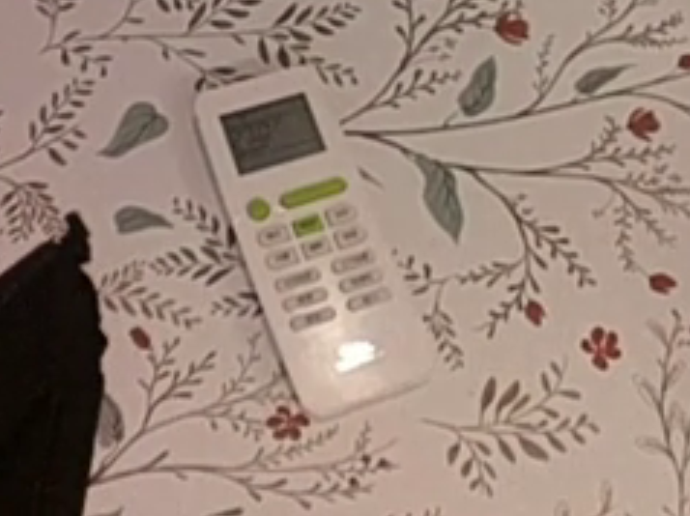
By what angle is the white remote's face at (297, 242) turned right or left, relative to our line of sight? Right by 2 degrees.
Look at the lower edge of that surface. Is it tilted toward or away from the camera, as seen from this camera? Toward.
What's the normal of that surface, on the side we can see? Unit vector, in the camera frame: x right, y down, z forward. x=0.08, y=-0.24, z=-0.97
